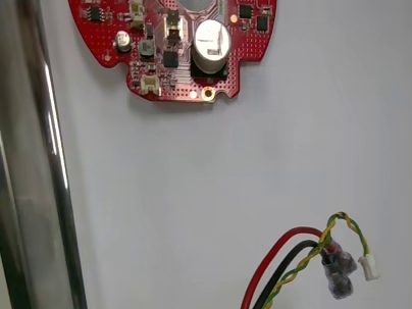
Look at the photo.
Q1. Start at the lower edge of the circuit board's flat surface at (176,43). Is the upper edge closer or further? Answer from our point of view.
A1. Further.

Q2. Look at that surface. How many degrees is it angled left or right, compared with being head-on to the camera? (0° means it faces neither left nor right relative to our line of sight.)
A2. 3 degrees right.

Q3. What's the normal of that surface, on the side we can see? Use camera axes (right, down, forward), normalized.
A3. x=0.10, y=-0.15, z=-0.98

